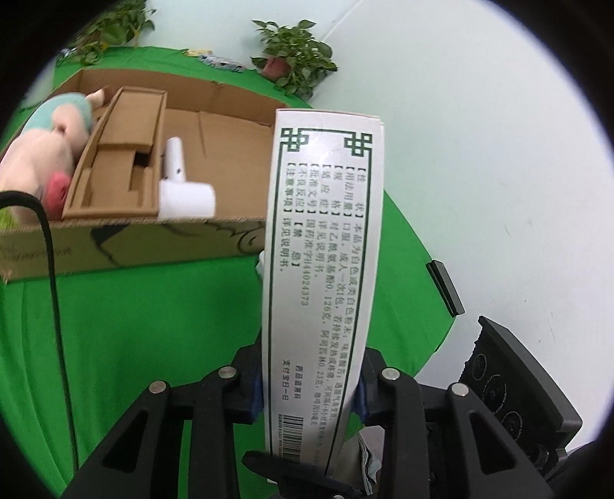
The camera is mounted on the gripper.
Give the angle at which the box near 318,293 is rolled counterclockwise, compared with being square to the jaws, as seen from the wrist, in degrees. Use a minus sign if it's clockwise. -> -3
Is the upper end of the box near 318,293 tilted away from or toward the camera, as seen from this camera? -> toward
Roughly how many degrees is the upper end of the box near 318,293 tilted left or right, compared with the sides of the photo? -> 4° right
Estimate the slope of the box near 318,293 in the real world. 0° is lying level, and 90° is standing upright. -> 39°
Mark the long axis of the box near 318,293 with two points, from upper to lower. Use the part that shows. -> 329,110 and 303,473
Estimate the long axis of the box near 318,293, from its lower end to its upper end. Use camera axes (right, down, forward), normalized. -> [0.06, -0.99, -0.09]
